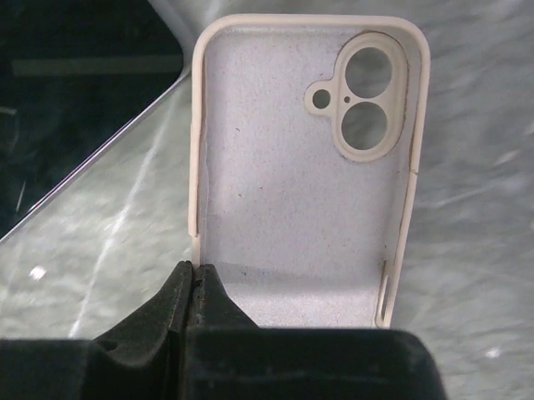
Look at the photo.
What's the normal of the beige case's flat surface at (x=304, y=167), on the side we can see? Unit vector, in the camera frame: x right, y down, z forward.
[0.14, 0.25, -0.96]
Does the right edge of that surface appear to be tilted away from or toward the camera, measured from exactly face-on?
away from the camera
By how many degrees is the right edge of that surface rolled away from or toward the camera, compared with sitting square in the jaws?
1° away from the camera
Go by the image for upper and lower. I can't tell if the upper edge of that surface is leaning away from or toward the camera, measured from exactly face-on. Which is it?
toward the camera
